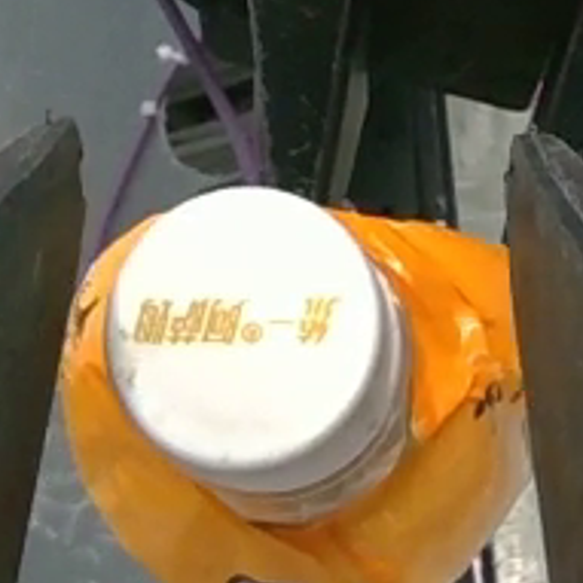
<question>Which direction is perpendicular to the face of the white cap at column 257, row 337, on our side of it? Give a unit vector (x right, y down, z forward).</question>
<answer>[-0.18, -0.13, -0.98]</answer>
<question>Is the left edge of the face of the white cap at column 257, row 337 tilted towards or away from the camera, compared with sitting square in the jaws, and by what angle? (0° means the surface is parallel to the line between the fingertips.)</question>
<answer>8 degrees away from the camera</answer>
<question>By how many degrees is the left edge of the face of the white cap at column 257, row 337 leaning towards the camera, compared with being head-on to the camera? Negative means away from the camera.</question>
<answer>-12</answer>
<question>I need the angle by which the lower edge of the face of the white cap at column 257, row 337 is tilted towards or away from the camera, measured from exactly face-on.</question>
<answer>6 degrees towards the camera</answer>
